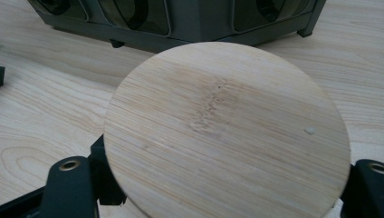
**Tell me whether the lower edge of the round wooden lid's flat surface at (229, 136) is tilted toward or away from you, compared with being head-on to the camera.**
Toward

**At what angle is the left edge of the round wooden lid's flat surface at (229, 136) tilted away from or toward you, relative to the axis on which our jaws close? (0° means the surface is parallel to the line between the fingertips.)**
Away by 1°

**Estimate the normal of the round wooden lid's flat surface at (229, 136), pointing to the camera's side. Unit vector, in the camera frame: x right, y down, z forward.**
[-0.01, -0.58, -0.81]

